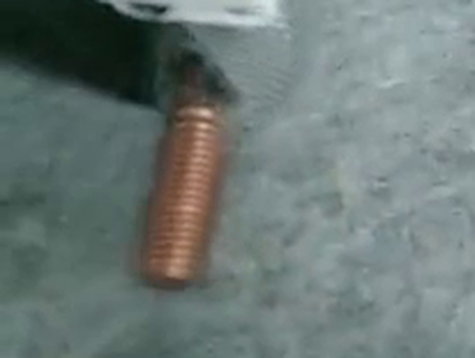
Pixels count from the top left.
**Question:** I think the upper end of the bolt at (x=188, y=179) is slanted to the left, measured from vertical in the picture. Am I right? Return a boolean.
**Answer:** False

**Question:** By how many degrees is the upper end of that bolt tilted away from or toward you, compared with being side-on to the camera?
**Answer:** 9° away from me

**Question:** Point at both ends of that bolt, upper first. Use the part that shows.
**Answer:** (x=205, y=69) and (x=171, y=288)

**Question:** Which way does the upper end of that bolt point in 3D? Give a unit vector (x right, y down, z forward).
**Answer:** (0.15, -0.98, 0.15)

